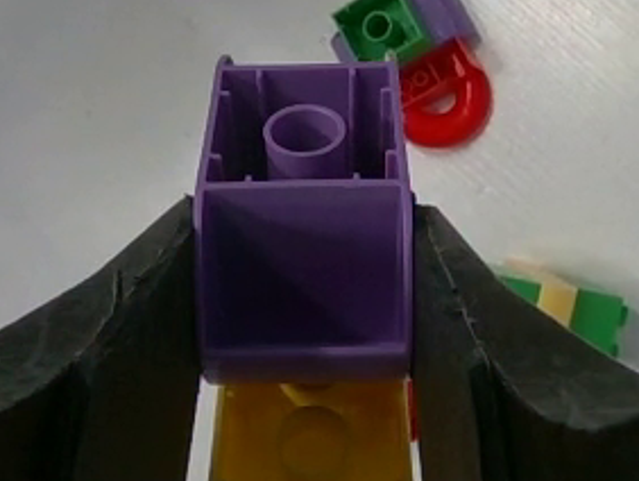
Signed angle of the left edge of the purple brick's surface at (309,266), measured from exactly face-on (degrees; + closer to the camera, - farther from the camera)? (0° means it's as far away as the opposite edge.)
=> -2
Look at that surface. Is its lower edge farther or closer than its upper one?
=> Farther.
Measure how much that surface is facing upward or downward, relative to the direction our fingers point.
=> Up by 44°.
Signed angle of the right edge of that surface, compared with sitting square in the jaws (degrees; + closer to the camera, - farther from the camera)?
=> -1
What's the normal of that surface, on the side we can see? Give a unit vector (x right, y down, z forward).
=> (-0.02, 0.26, -0.97)
